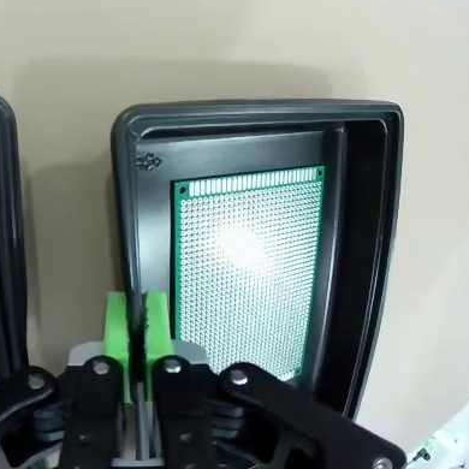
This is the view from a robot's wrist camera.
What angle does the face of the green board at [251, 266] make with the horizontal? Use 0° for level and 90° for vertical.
1 degree
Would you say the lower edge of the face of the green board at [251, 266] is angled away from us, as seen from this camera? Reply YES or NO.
YES
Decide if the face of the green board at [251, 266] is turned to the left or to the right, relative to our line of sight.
right
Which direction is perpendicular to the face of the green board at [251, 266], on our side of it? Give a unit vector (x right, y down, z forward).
(0.52, 0.29, -0.80)
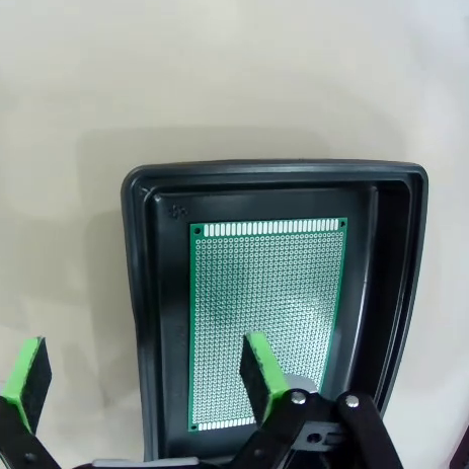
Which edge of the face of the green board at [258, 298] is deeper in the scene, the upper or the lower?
lower
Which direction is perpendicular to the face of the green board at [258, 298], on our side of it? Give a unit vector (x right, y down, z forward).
(0.27, 0.24, -0.93)
